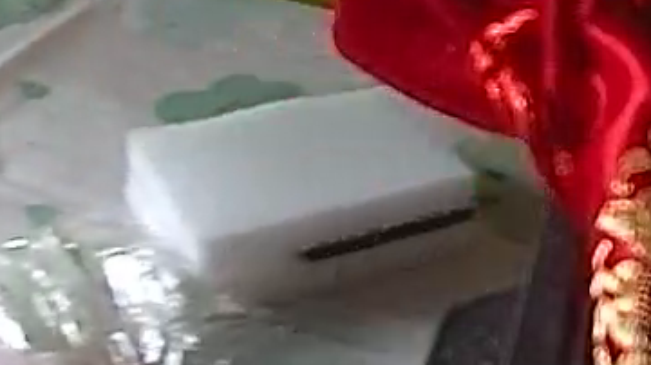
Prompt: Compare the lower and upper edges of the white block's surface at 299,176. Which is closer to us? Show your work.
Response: Normal (right, down, forward): x=0.06, y=-0.81, z=-0.59
Result: lower

